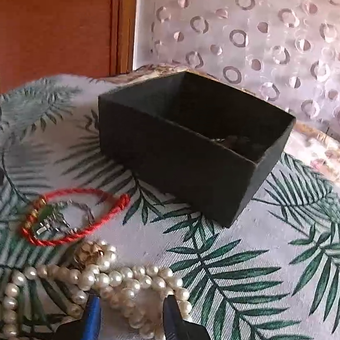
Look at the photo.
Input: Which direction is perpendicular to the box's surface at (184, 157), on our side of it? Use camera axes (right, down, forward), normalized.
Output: x=-0.58, y=0.44, z=-0.68
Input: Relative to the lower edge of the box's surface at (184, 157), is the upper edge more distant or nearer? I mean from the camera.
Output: Nearer
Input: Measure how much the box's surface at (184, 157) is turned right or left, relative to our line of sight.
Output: 36° left
